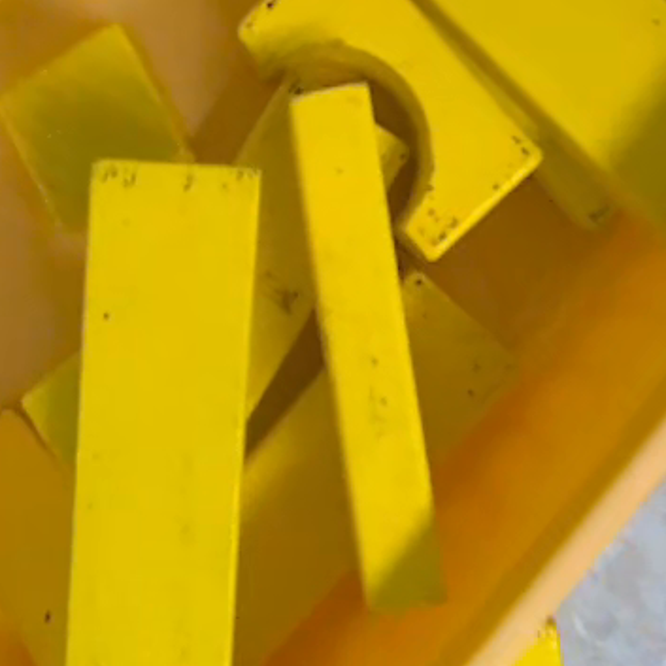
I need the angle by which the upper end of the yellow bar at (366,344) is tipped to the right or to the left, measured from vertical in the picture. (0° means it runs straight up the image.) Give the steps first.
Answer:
Ends: upper (326,89); lower (407,609)
Result: Left by 9 degrees
